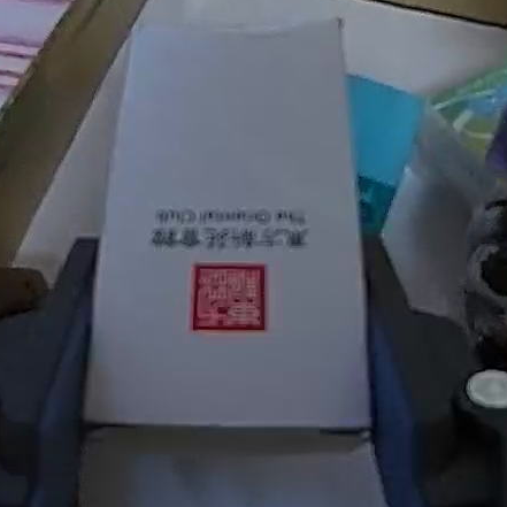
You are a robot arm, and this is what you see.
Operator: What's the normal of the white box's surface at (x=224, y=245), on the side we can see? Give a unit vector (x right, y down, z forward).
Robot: x=0.00, y=-0.41, z=-0.91
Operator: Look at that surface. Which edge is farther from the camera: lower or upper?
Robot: the upper edge
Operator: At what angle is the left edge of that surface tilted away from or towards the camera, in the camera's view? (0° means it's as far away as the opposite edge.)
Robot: away from the camera by 2°
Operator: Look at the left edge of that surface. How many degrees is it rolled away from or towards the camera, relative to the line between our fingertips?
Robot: away from the camera by 2°
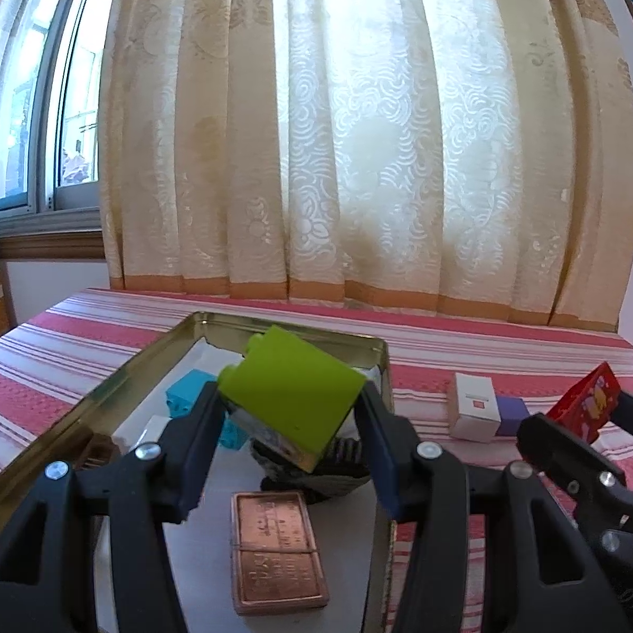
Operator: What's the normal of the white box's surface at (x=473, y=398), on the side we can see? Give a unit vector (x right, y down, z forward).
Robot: x=0.06, y=-0.93, z=-0.35
